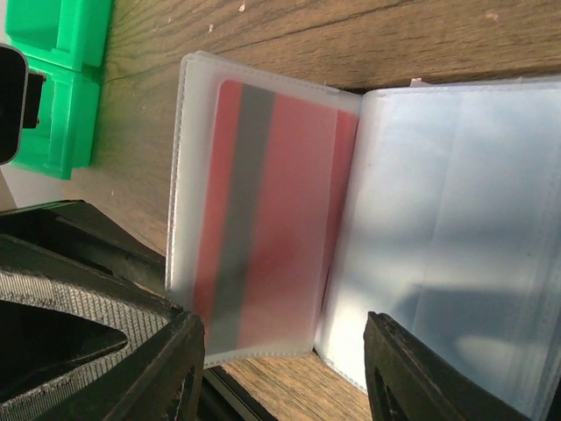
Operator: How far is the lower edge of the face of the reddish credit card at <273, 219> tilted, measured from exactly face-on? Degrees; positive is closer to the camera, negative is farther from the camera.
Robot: -16
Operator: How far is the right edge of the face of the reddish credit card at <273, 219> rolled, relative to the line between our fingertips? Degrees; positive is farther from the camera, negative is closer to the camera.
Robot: 31
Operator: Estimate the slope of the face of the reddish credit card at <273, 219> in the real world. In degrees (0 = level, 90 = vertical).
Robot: 81°.
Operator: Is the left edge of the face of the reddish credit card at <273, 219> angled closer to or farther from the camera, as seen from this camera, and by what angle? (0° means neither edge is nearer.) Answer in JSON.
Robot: {"direction": "closer", "degrees": 30}
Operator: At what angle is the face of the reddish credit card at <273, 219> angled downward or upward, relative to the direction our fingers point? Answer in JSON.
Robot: {"direction": "up", "degrees": 10}
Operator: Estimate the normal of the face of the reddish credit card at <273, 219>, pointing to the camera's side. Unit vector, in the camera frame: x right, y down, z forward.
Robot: (0.50, 0.22, -0.84)
